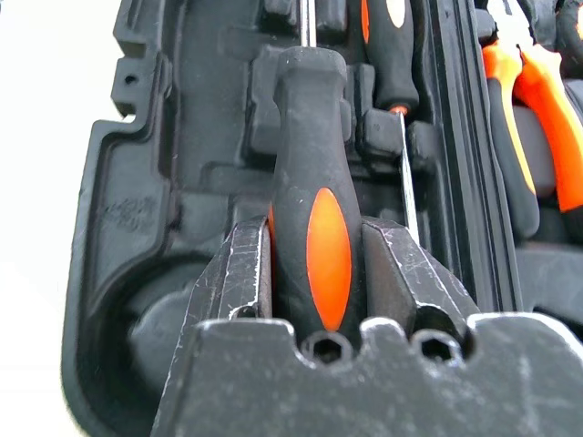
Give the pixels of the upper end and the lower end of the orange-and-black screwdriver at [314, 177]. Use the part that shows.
[304, 0] and [322, 340]

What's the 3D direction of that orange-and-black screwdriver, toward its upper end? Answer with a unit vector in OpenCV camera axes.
(-0.03, -0.94, 0.34)

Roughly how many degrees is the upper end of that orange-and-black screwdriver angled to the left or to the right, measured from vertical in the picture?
left by 3 degrees

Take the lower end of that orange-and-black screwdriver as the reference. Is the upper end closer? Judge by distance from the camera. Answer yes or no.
no

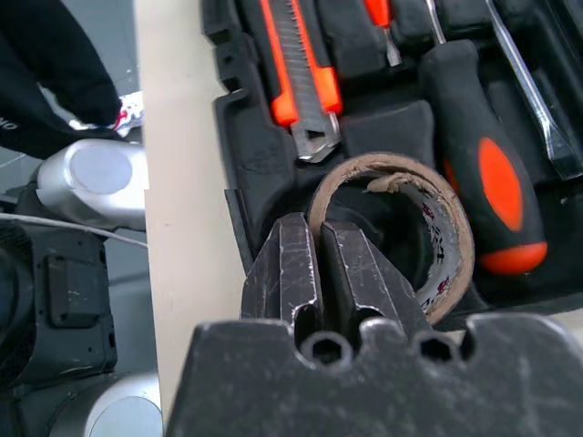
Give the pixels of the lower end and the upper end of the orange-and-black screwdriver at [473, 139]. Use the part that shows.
[524, 273] and [421, 3]

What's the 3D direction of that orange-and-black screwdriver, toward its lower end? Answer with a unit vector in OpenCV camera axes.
(0.17, 0.94, -0.31)

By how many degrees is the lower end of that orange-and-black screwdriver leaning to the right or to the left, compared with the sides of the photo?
right by 21 degrees

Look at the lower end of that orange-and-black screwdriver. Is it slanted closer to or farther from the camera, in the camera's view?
closer

